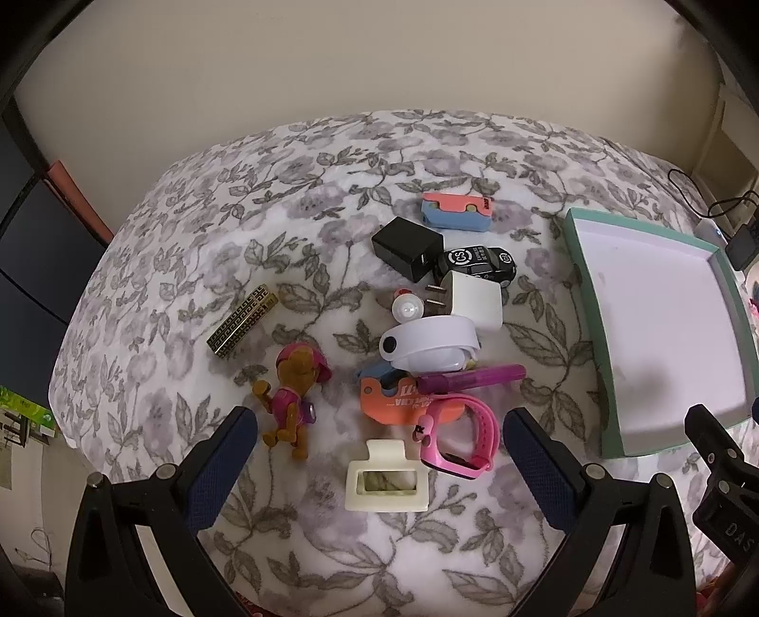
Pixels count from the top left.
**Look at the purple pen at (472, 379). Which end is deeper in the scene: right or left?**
Right.

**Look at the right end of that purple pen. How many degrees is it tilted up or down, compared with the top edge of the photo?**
10° up.

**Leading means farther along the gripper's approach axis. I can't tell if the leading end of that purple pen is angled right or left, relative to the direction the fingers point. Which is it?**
Right.

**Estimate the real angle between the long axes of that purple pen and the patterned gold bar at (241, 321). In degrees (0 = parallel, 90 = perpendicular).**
42°.

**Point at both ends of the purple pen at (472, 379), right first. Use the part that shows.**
(526, 369) and (417, 387)

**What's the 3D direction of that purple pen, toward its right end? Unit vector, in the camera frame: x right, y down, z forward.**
[0.96, -0.04, 0.27]

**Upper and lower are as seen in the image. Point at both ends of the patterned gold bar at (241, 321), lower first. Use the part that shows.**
(213, 352) and (271, 291)

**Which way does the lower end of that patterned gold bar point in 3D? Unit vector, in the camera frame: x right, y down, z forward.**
[-0.66, 0.69, -0.29]

